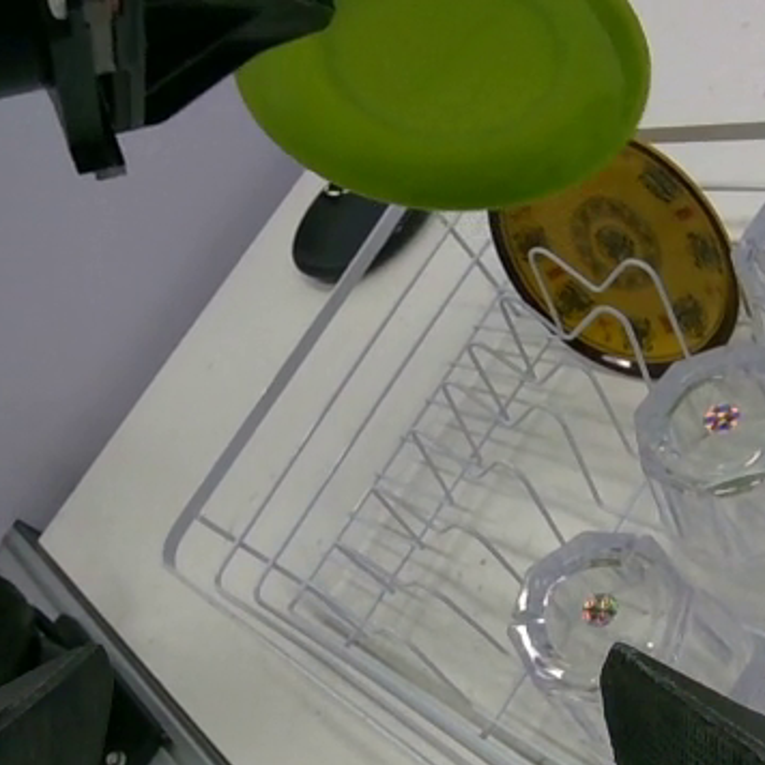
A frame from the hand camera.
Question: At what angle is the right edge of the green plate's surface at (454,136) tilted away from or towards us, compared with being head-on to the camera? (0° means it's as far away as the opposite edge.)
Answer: 6° towards

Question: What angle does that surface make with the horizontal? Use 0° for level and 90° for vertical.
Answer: 81°

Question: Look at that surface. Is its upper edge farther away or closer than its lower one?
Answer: closer

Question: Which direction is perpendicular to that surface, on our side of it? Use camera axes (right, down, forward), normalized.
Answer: [-0.16, 0.64, -0.75]

